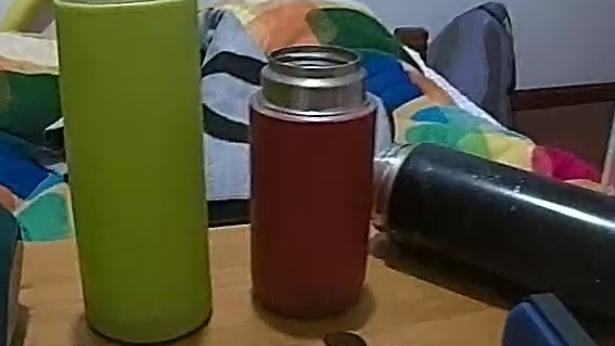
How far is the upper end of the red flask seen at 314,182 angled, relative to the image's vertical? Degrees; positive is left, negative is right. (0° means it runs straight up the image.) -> 0
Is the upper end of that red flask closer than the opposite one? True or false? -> True
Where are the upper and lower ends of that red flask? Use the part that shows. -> 313,47 and 312,317
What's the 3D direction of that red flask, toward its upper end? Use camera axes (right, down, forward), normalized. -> [-0.01, -0.92, -0.39]
